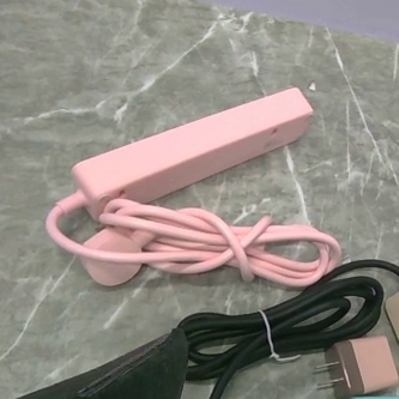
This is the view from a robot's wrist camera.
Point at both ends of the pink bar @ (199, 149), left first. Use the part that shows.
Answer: (81, 196) and (311, 107)
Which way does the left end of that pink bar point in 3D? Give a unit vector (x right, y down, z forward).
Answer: [-0.83, 0.40, -0.40]
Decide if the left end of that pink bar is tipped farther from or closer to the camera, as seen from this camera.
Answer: closer
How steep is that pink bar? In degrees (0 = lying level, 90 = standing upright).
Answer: 1°
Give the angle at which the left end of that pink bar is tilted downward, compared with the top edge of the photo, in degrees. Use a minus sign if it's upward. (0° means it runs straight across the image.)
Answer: 21
